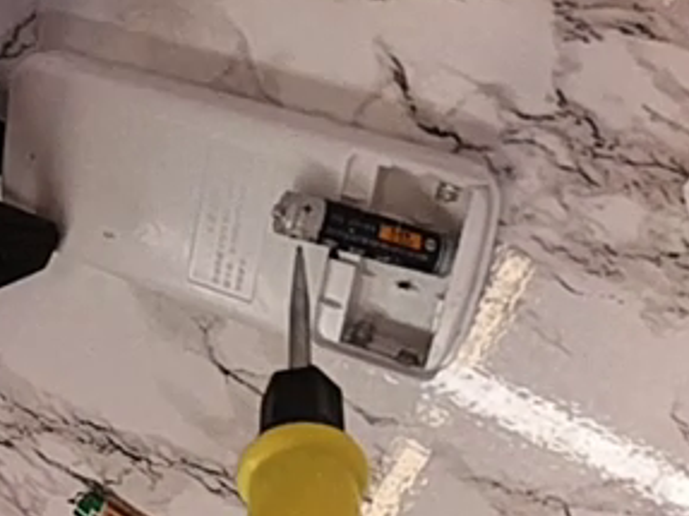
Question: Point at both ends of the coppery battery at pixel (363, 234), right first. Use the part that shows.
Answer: (453, 258) and (274, 209)

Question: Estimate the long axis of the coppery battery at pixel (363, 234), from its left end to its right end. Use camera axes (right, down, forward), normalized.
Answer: (0.94, 0.25, 0.24)

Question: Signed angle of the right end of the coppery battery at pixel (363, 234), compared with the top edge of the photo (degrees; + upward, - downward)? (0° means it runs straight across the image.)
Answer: -15

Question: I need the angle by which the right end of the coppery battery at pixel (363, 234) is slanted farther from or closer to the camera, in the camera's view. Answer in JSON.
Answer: {"direction": "farther", "degrees": 15}

